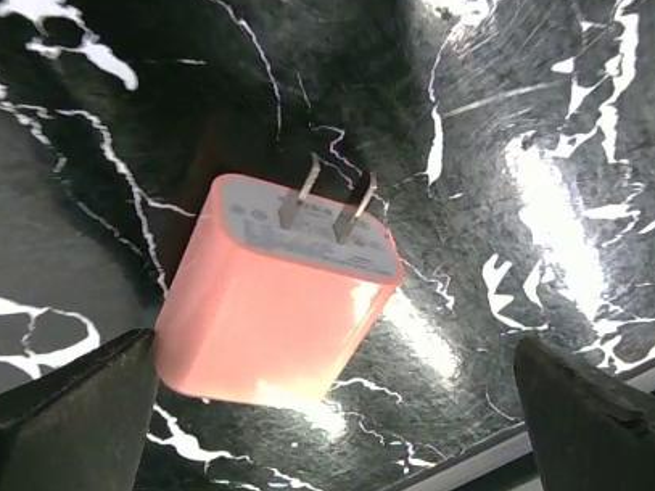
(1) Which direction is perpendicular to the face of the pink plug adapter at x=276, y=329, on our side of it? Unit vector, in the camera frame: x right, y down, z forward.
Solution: x=0.19, y=0.56, z=-0.80
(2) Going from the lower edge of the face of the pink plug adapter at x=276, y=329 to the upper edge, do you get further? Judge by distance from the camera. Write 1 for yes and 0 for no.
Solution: 0
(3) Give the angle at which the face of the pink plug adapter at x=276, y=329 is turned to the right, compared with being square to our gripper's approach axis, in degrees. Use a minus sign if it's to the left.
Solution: 13
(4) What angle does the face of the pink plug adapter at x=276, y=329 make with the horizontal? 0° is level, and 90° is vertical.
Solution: 5°
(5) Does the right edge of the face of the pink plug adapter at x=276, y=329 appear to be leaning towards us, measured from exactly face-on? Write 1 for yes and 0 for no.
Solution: 0
